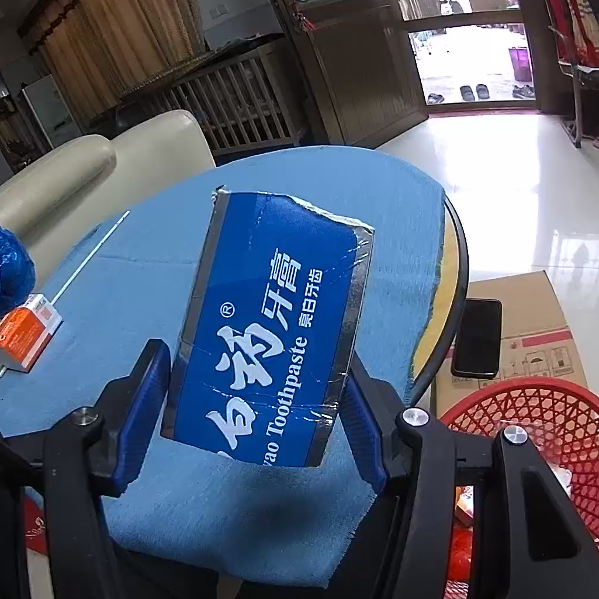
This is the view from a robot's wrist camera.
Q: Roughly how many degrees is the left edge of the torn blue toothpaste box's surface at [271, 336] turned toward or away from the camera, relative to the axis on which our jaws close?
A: away by 9°
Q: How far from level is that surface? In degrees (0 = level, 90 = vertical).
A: 45°
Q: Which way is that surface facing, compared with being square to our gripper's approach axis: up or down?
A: up
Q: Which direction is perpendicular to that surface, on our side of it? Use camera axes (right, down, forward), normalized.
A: x=0.00, y=-0.08, z=-1.00
